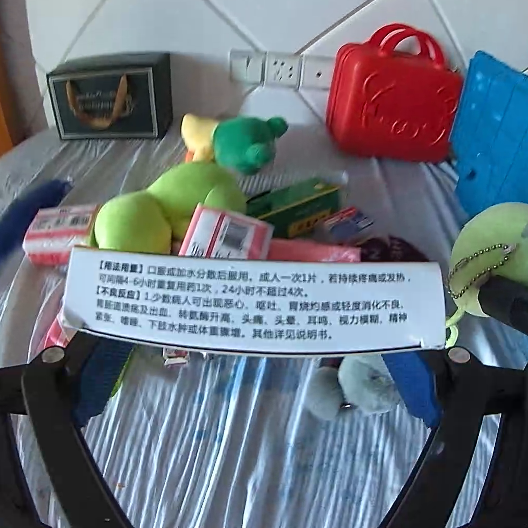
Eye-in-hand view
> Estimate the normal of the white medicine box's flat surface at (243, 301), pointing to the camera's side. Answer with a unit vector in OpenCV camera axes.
(0.02, -0.19, -0.98)
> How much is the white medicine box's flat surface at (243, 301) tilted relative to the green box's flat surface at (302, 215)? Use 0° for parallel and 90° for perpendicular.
47 degrees
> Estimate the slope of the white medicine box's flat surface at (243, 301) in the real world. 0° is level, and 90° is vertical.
28 degrees
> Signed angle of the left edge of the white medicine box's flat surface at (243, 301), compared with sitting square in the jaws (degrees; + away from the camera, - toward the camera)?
2
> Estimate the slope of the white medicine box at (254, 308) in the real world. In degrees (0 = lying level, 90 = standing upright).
2 degrees
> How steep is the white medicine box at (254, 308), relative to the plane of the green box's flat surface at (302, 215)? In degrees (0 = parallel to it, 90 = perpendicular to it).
33 degrees
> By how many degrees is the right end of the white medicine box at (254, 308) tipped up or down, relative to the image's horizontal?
4 degrees down
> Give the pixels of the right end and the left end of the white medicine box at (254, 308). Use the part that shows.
(444, 307) and (65, 283)
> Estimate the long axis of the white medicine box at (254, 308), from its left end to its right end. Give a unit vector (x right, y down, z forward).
(1.00, 0.06, 0.01)
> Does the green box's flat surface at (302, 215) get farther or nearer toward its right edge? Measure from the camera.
Farther
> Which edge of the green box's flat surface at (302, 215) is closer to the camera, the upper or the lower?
Upper
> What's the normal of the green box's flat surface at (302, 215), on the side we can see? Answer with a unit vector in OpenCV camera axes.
(0.54, 0.37, -0.76)
